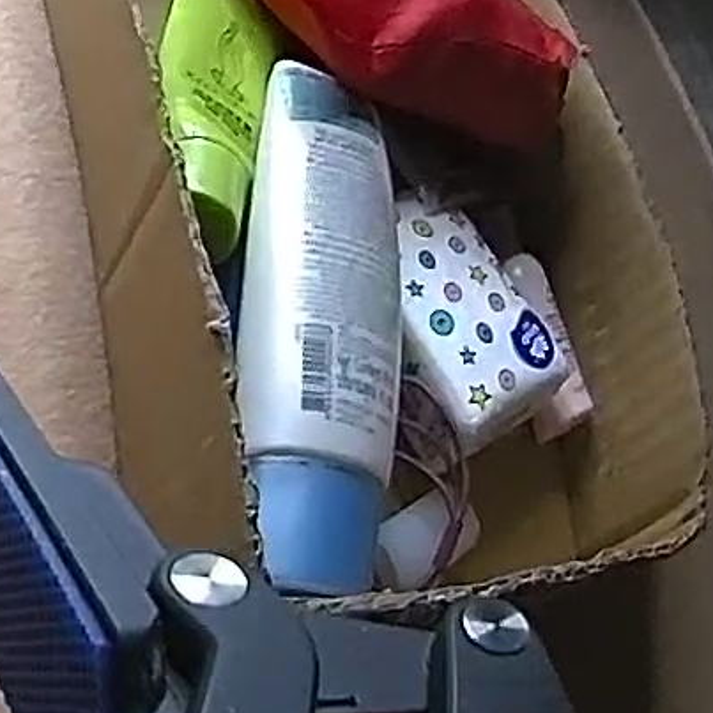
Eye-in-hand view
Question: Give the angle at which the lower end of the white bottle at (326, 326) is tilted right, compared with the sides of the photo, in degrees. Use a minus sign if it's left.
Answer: 1

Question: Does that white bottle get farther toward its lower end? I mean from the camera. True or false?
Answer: False

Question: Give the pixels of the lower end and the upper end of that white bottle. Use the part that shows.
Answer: (317, 597) and (305, 55)

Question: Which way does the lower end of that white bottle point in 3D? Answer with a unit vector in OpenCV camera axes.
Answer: x=0.06, y=0.91, z=-0.41

